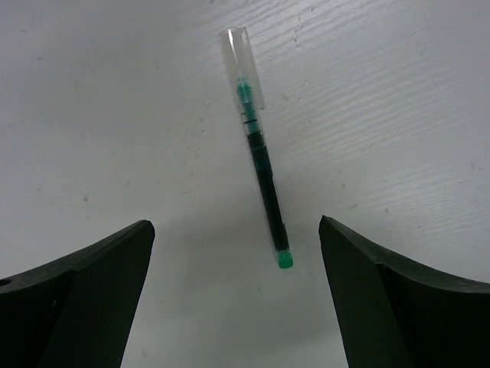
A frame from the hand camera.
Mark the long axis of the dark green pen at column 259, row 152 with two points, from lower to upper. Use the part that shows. column 286, row 268 and column 231, row 28
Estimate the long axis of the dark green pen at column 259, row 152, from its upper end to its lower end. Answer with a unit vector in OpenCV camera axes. (0.23, 0.96, 0.16)
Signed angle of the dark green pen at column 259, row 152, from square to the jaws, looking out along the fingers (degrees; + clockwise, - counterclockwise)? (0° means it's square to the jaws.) -16
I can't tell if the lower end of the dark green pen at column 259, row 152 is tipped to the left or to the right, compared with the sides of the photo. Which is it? right
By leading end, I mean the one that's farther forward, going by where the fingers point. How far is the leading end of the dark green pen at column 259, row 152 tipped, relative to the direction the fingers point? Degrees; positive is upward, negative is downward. 50
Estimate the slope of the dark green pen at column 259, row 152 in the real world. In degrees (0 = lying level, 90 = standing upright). 2°
